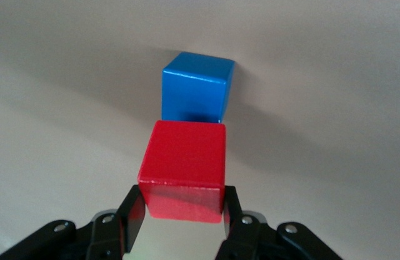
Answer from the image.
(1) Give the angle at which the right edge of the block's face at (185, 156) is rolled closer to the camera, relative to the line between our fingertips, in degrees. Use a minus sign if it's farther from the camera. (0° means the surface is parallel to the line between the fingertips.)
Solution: 0
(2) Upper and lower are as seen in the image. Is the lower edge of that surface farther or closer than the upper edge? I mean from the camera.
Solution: closer
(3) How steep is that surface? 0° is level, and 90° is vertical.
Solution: 80 deg
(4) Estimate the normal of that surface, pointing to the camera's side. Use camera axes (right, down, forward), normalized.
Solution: x=-0.01, y=-0.71, z=-0.71
